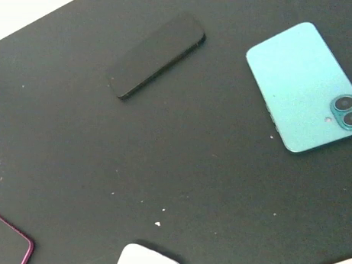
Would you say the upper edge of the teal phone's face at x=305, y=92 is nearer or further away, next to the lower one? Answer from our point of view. Further away
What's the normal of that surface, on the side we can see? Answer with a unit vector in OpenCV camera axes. (-0.36, -0.45, -0.82)
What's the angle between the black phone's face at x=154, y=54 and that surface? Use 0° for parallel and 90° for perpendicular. 0 deg
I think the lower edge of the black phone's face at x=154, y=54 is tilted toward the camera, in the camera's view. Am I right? Yes
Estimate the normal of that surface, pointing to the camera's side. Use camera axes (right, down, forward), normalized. (-0.36, -0.46, -0.81)
